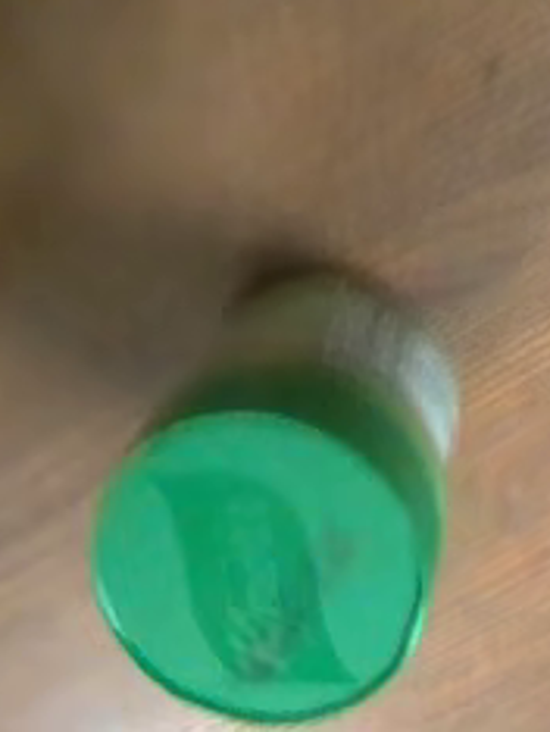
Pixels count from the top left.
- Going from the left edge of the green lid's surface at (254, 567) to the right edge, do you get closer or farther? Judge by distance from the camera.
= closer
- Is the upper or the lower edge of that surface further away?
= the lower edge
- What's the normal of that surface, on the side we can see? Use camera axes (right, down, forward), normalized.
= [-0.18, 0.37, -0.91]
